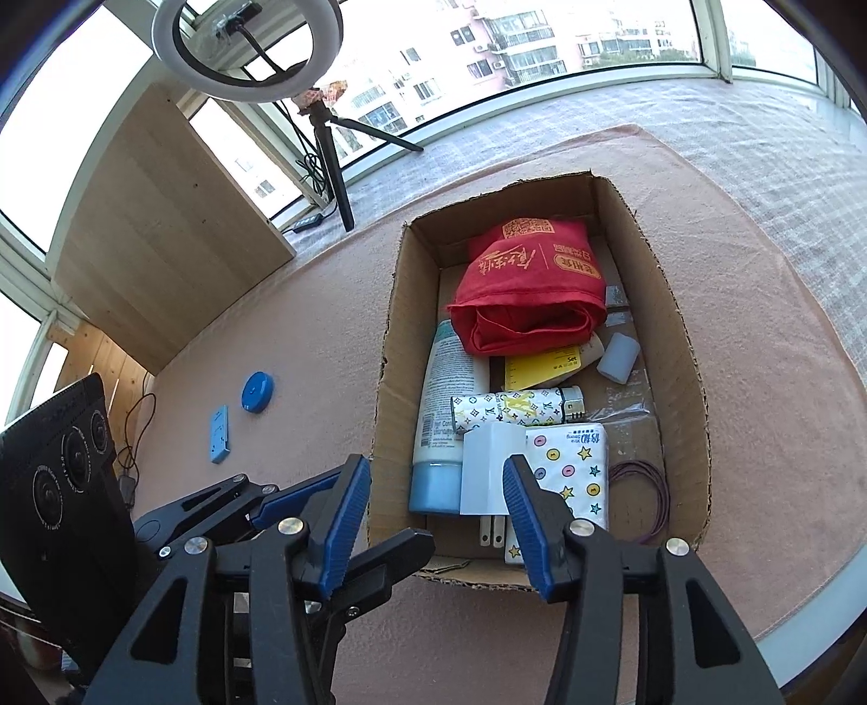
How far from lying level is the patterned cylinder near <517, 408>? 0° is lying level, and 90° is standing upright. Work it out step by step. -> Ends: right <583, 405>; left <451, 410>
Axis, left to right (right, down, forward): x=1.00, y=-0.02, z=-0.01
Up: x=-0.43, y=-0.46, z=-0.78
Result: 24 degrees
